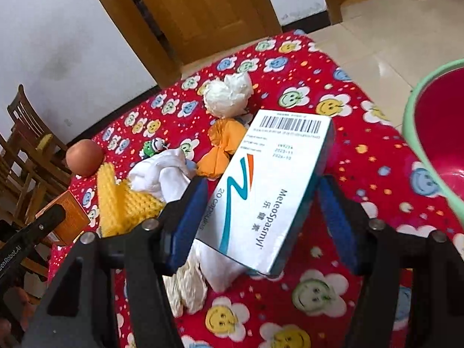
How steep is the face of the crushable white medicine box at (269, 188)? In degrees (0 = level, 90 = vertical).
13°
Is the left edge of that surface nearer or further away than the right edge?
Further away
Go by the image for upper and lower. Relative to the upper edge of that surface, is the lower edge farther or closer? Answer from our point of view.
Closer
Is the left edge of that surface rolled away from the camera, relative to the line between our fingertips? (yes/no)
Yes
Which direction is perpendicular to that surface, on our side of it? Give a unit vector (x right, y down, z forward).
[-0.35, -0.34, -0.87]
